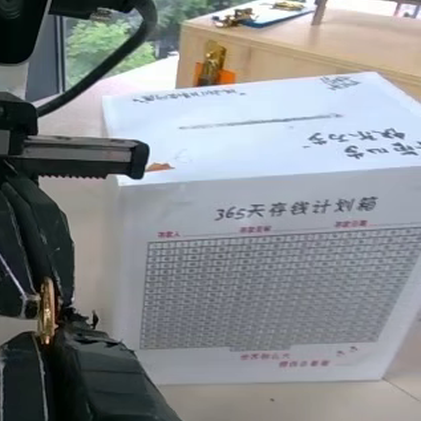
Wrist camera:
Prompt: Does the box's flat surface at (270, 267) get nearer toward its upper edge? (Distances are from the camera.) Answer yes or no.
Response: yes

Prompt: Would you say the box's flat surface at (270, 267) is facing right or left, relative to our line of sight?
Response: right

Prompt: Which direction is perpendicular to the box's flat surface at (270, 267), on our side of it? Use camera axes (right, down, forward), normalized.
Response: (0.23, 0.49, -0.84)

